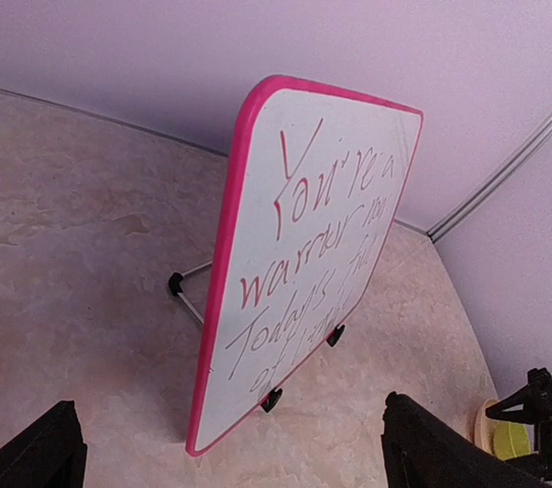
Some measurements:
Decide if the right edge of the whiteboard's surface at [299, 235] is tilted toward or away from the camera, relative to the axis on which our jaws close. Away
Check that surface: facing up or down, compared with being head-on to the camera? Down
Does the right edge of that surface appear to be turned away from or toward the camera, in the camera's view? Away
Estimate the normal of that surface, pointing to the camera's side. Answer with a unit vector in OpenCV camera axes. (0.81, 0.41, -0.43)
